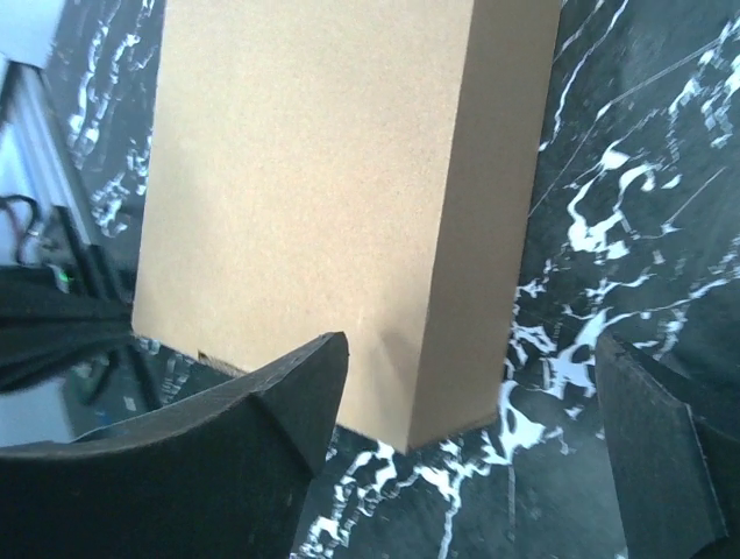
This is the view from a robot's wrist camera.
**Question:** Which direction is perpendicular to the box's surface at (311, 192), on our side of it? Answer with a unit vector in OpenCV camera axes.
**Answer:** (-0.71, -0.03, -0.71)

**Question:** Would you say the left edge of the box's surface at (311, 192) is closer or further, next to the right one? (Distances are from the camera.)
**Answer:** Further.

